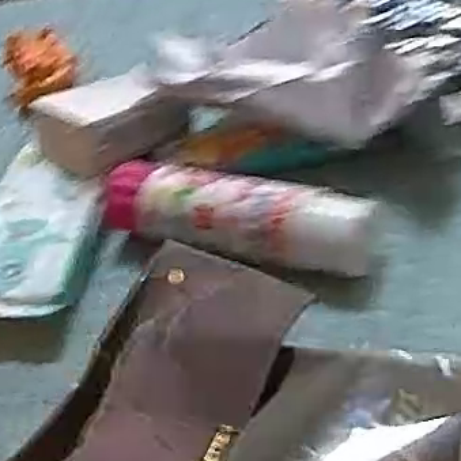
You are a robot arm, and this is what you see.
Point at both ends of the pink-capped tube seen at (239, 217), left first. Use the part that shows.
(101, 188) and (377, 248)
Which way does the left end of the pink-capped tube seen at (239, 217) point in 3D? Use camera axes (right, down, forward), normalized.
[-0.86, -0.19, 0.48]
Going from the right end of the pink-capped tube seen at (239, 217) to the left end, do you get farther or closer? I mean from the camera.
Farther.
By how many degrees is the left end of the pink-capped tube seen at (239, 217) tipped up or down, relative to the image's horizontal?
12 deg up.
